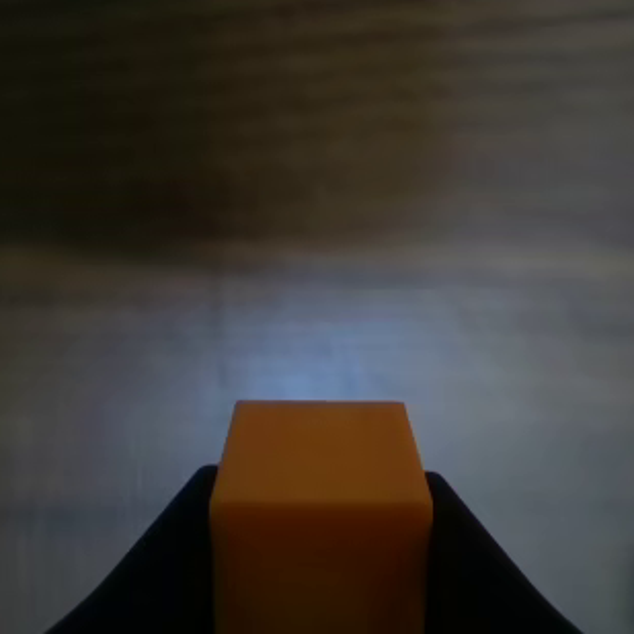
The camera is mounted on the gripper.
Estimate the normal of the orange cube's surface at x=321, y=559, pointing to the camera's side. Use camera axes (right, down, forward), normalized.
x=0.02, y=0.29, z=-0.96
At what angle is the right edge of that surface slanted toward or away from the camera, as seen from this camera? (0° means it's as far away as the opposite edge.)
away by 1 degree
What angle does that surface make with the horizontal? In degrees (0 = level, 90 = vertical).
2 degrees
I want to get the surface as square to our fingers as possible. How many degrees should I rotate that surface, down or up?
turn it down by 14 degrees
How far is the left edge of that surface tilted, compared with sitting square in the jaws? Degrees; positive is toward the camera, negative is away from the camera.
4
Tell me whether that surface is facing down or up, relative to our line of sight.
down
